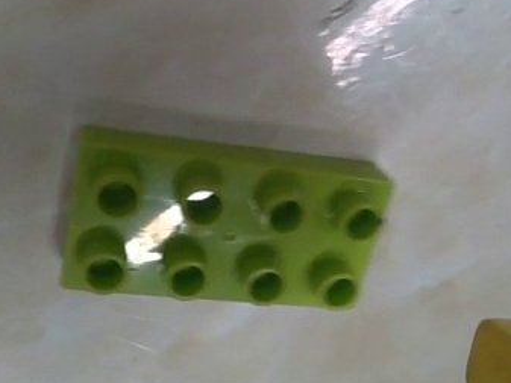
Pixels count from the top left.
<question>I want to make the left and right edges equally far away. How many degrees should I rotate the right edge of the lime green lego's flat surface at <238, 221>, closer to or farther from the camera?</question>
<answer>Turn it 15° closer to the camera.</answer>
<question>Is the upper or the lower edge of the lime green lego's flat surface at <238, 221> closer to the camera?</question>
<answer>The upper edge.</answer>
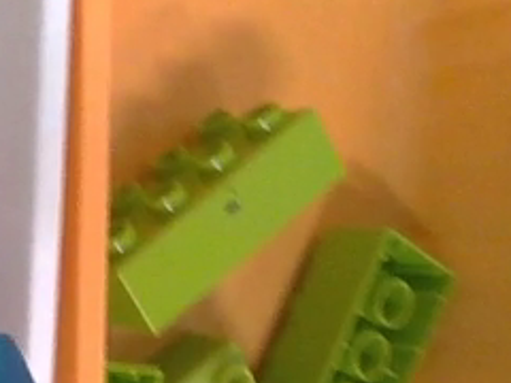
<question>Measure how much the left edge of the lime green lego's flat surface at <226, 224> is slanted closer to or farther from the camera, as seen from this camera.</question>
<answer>40° closer to the camera.</answer>
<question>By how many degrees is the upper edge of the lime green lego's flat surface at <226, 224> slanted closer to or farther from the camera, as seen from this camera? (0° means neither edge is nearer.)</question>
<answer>3° closer to the camera.</answer>
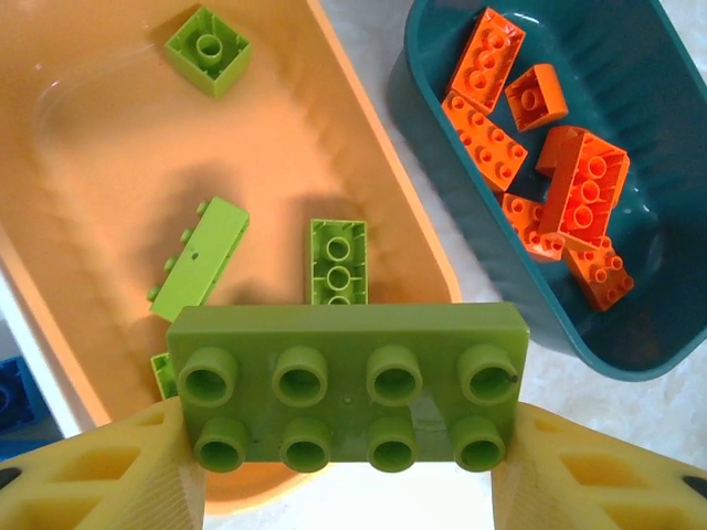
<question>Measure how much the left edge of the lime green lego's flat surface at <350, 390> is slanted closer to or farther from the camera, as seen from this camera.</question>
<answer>0°.</answer>
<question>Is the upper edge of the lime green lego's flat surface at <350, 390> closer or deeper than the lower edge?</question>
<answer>Closer.</answer>
